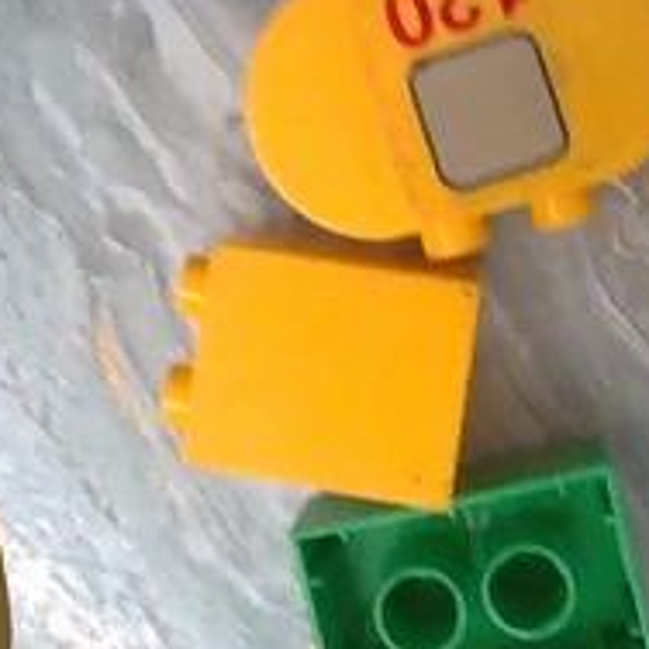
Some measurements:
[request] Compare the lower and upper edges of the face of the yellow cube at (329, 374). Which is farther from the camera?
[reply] the lower edge
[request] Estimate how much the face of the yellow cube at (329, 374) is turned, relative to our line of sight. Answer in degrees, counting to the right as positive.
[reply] -8
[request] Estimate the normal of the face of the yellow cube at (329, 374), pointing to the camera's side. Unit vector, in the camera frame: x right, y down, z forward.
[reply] [-0.14, 0.14, -0.98]
